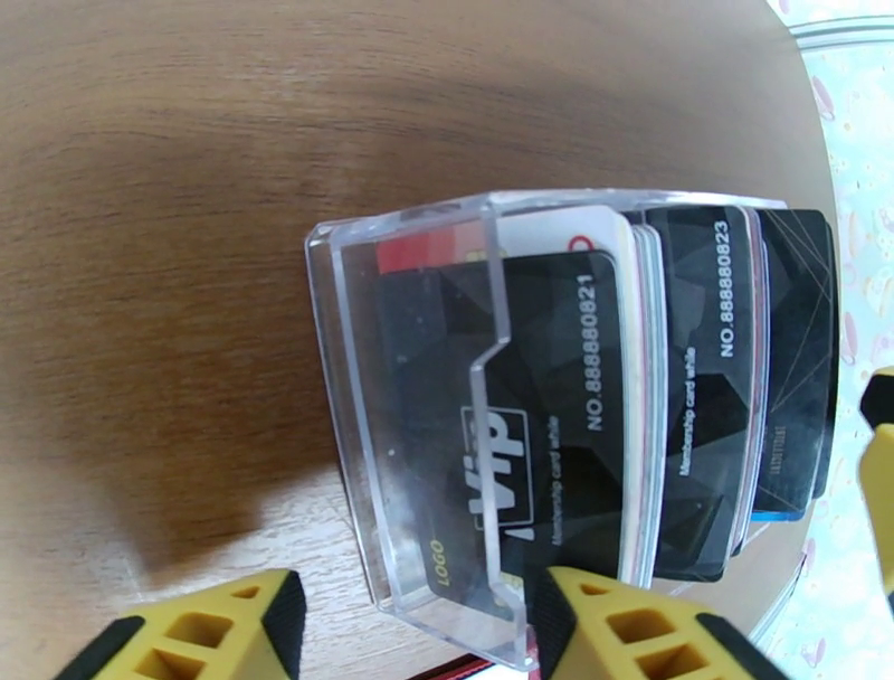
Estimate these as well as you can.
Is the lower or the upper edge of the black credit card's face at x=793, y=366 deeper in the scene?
Lower
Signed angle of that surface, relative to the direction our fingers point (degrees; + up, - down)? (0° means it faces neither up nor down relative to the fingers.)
16
